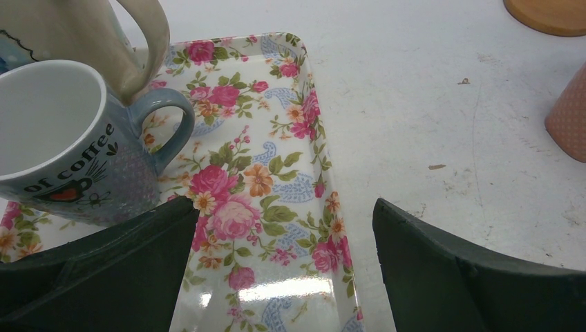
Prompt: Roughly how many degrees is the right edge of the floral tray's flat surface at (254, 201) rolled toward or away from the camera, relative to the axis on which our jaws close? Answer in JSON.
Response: {"direction": "toward", "degrees": 1}

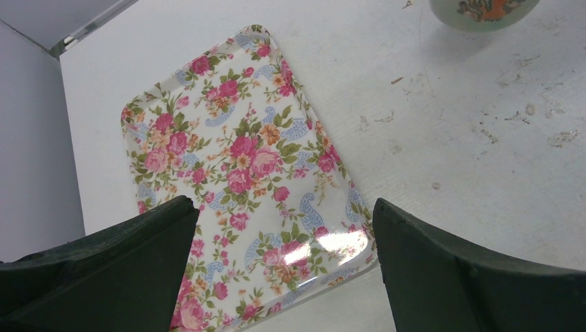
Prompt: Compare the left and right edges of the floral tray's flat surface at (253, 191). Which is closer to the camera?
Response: The right edge

